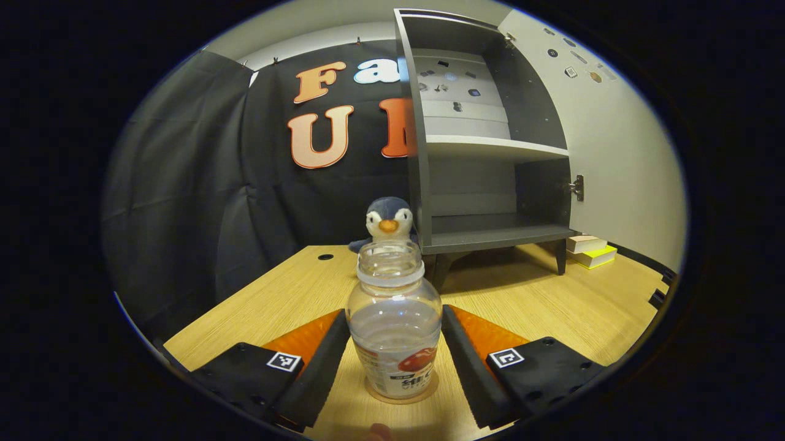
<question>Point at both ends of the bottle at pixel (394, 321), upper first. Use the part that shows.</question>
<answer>(390, 240) and (398, 398)</answer>
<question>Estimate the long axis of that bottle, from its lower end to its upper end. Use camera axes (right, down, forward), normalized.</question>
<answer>x=-0.03, y=-0.99, z=0.10</answer>
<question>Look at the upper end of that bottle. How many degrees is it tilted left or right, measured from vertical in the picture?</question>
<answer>left by 3°</answer>
